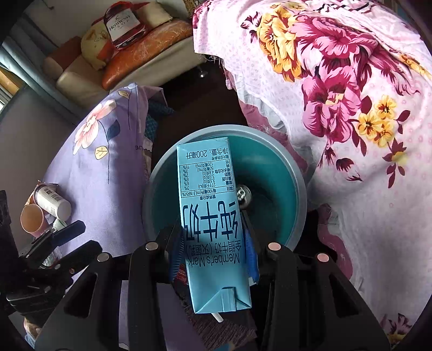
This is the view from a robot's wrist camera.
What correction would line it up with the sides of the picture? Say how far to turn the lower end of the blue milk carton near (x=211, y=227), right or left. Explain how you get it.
Ends: lower (x=225, y=312); upper (x=199, y=140)
Result: turn it 9 degrees left
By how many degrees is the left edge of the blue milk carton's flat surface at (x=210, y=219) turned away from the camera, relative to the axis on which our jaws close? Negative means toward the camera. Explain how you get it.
Normal (right, down, forward): x=-0.02, y=-0.29, z=-0.96
Line between the fingertips: x=1.00, y=0.00, z=0.02
Result: 2
